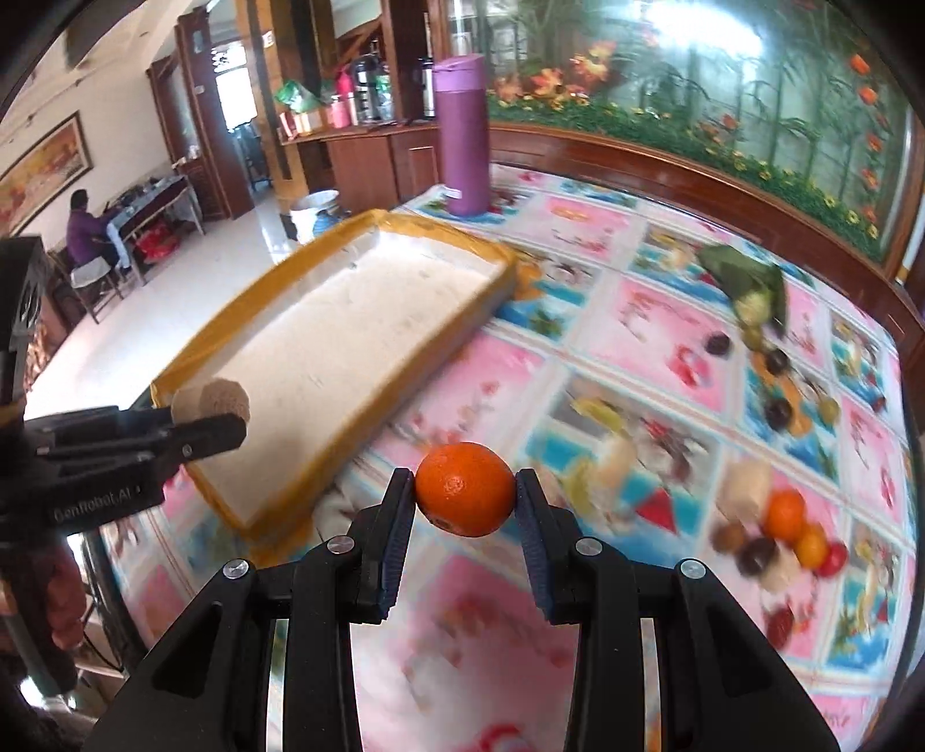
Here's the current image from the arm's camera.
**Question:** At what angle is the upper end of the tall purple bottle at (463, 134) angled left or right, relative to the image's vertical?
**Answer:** 5 degrees left

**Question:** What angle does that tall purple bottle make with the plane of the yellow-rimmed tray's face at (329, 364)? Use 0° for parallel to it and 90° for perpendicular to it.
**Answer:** 88 degrees

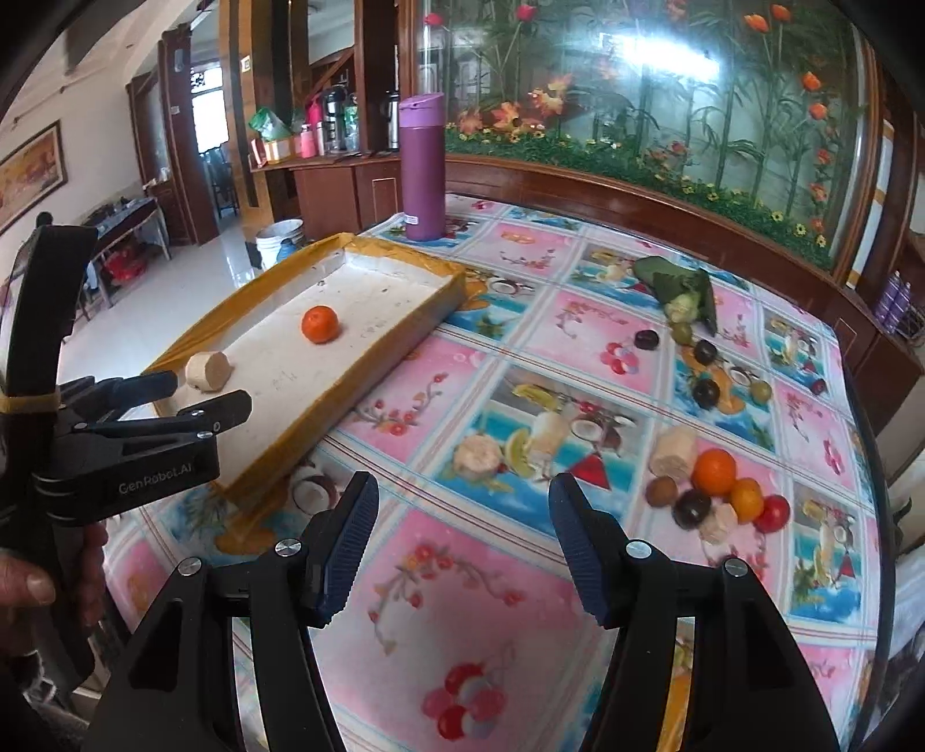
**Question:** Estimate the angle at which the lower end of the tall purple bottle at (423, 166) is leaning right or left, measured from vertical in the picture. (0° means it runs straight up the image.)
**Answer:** 2 degrees right

